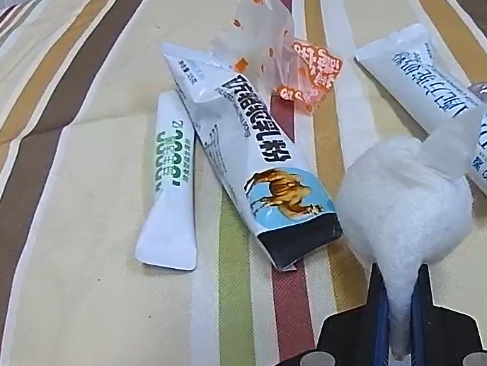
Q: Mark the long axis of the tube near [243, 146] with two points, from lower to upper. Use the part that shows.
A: [317, 252] and [176, 36]
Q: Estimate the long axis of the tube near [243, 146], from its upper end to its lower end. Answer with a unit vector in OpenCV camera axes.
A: (0.38, 0.61, -0.70)
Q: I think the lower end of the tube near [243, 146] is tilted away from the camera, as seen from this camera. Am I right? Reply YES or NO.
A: NO
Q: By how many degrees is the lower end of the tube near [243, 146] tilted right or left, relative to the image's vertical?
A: Right by 33 deg
